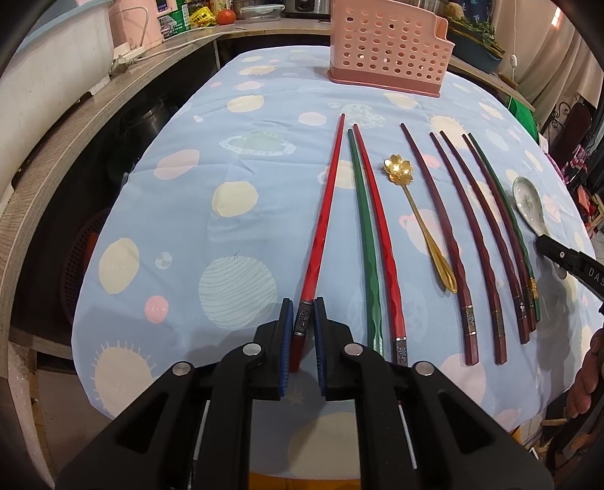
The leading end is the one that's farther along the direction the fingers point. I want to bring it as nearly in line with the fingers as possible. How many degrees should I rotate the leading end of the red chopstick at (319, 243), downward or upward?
Turn it 47° down
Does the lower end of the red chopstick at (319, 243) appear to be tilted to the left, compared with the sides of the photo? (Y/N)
Y
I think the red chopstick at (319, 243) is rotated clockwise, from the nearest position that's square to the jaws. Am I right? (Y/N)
Y
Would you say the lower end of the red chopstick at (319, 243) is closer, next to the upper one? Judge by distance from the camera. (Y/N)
Y
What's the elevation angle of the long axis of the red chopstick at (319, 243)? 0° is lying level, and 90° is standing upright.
0°
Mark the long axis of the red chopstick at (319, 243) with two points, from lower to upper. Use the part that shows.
(291, 372) and (343, 113)
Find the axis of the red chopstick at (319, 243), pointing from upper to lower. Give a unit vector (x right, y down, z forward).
[-0.21, 0.86, -0.46]
